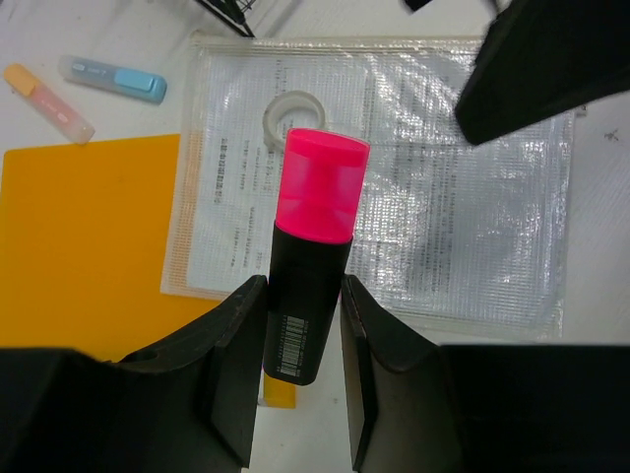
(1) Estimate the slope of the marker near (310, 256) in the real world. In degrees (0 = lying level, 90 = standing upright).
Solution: 29°
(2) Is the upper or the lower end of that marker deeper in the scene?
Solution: lower
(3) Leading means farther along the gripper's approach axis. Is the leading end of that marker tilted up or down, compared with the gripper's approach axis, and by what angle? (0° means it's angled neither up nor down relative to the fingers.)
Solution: up by 67°
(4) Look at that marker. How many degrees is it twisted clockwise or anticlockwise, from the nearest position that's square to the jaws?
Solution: clockwise by 9°
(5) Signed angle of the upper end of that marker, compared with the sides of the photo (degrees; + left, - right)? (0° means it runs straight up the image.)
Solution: -8
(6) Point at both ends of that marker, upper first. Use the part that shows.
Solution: (328, 131) and (292, 383)
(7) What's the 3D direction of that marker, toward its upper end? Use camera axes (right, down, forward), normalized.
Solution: [0.13, -0.88, -0.45]
